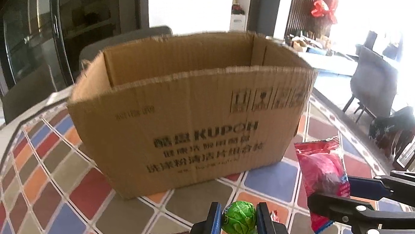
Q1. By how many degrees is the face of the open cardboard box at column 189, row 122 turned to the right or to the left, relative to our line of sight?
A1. 13° right

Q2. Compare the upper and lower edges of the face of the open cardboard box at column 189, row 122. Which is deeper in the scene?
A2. lower

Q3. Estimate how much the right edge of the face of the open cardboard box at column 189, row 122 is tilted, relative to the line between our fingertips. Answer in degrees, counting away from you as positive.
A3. 21

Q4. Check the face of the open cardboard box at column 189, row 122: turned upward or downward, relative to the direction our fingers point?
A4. down

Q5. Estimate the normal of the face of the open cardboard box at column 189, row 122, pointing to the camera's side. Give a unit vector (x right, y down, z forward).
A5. [0.24, 0.60, -0.77]

